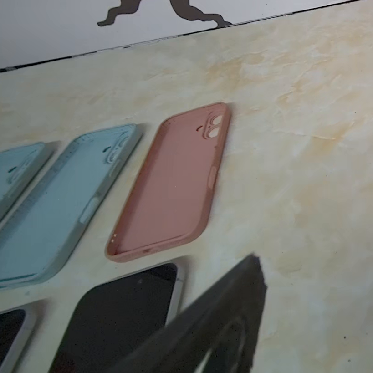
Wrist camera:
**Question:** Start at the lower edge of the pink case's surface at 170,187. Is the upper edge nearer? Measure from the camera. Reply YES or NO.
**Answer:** NO

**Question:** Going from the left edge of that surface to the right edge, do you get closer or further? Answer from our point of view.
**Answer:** closer

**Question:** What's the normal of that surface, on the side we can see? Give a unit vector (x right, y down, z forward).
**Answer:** x=-0.53, y=-0.55, z=-0.64

